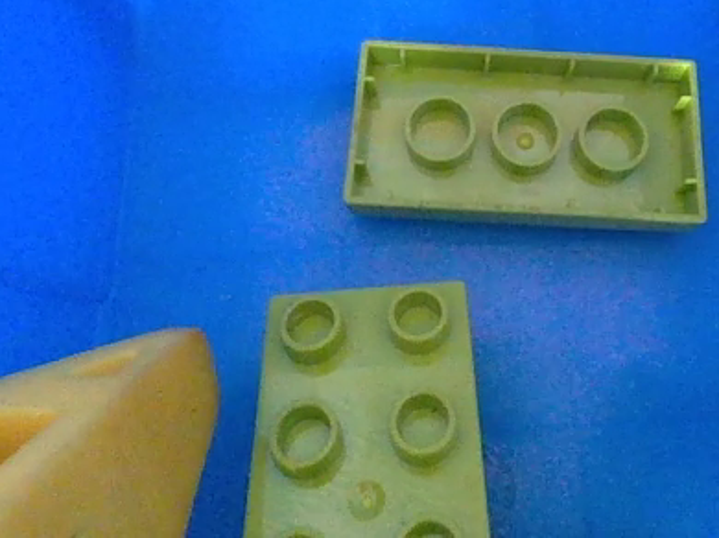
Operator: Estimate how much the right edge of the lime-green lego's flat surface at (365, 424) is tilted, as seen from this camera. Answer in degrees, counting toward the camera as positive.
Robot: 7
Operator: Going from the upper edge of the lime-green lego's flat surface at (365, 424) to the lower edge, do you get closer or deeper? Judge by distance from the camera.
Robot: Closer.
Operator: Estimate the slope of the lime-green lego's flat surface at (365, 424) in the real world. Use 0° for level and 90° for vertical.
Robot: 12°.
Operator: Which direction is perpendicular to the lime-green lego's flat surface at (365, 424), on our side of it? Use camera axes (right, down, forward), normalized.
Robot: (-0.13, -0.35, -0.93)
